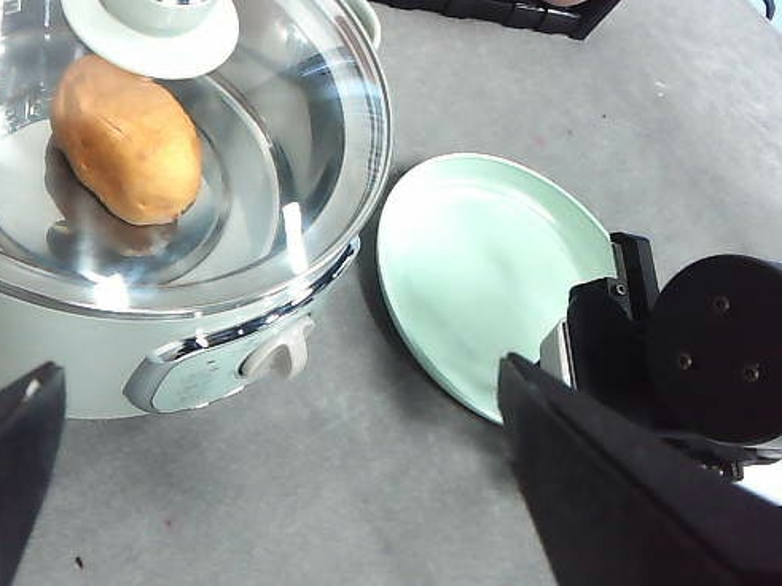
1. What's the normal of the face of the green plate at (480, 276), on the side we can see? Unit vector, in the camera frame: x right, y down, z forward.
x=0.44, y=-0.43, z=-0.79
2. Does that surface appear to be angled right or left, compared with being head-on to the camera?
Right
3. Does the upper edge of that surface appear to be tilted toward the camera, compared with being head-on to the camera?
No
